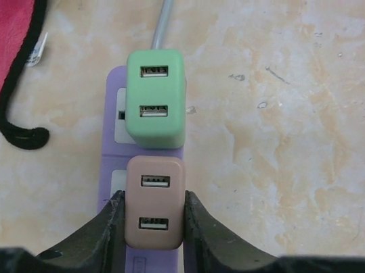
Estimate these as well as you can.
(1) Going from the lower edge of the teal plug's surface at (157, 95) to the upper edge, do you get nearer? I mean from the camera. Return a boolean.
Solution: False
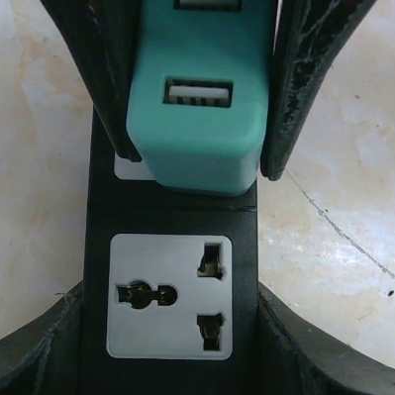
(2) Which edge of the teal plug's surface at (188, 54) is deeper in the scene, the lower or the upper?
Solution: Upper
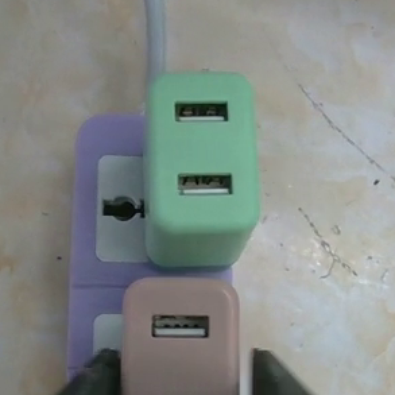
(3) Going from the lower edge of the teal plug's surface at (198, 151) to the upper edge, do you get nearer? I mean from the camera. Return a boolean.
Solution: False
